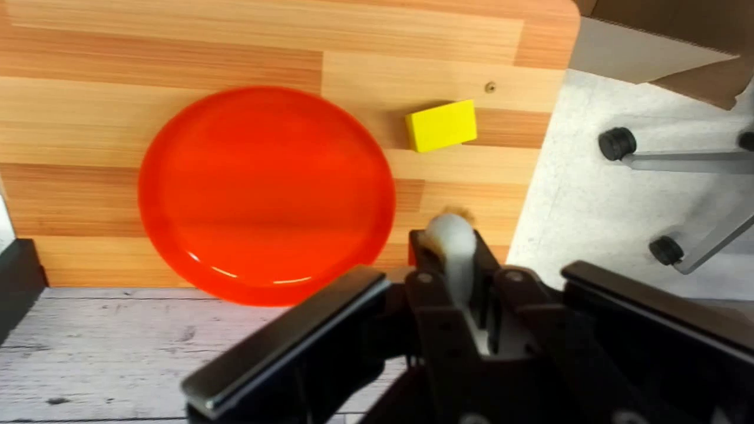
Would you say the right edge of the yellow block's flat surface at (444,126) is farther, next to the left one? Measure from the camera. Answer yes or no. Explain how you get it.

Normal (right, down, forward): [0.08, 0.44, -0.89]
Result: yes

